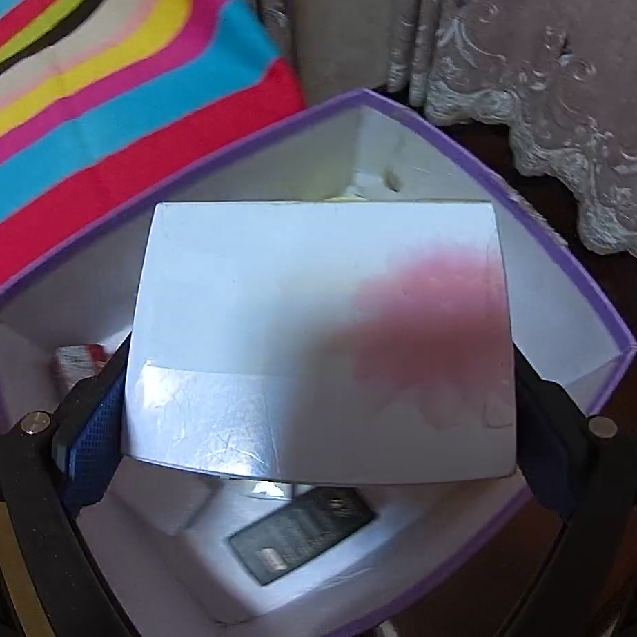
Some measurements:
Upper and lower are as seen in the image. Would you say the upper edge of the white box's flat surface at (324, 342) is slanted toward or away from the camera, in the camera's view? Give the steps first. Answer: Normal (right, down, forward): (-0.08, -0.24, -0.97)
Result: Away from the camera
